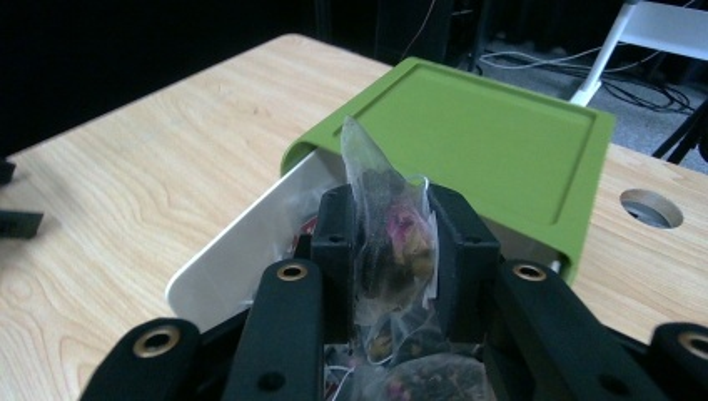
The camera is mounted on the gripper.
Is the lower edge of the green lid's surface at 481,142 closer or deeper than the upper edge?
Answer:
closer
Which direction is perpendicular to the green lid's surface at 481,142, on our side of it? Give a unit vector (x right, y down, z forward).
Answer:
x=0.00, y=-0.72, z=-0.70
